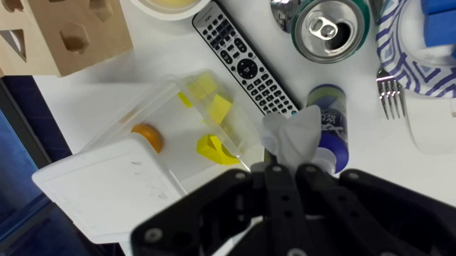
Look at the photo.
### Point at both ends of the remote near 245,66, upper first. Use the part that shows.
200,10 and 287,119

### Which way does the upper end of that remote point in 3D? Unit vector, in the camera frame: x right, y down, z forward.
x=-0.64, y=-0.75, z=-0.17

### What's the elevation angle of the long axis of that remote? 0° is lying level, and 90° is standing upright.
0°

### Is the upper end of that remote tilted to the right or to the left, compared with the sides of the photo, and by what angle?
39° to the left

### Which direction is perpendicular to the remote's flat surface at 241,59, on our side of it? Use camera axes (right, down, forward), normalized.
x=-0.36, y=0.49, z=-0.79

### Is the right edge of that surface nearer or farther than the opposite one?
nearer

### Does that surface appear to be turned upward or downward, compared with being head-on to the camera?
downward

